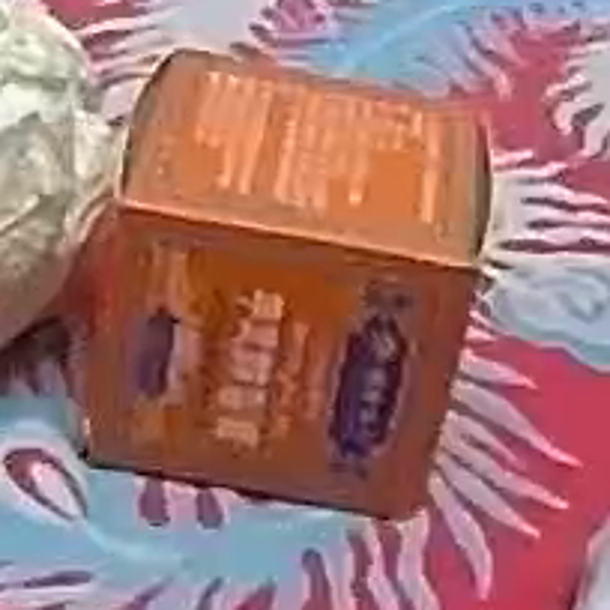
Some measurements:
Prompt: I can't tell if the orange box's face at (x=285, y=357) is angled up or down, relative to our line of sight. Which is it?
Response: down

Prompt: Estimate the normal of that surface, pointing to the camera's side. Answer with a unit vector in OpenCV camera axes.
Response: (-0.07, 0.55, -0.83)

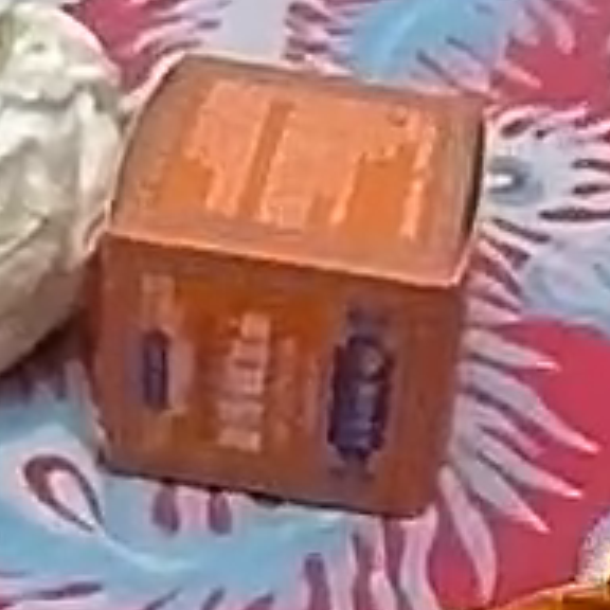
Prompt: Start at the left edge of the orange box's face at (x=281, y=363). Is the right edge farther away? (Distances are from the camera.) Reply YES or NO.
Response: NO

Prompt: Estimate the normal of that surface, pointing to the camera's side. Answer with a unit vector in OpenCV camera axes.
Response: (-0.15, 0.61, -0.78)

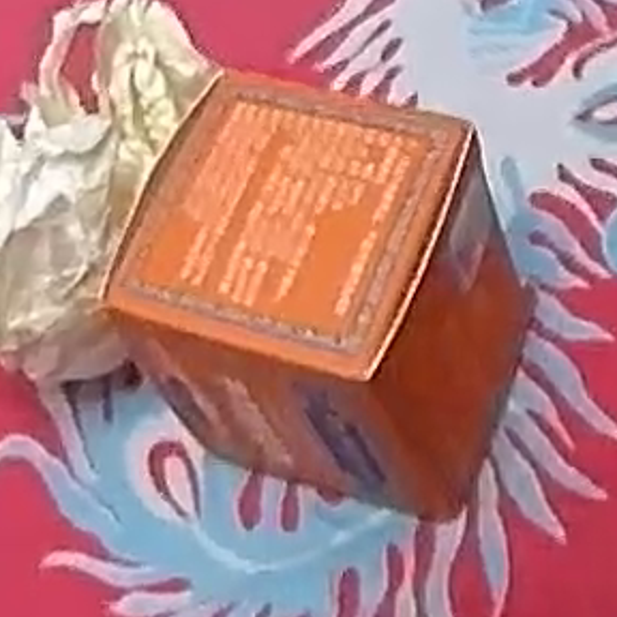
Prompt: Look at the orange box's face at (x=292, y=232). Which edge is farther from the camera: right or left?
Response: left

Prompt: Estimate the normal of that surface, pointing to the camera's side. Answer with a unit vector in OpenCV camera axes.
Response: (-0.30, -0.52, -0.80)

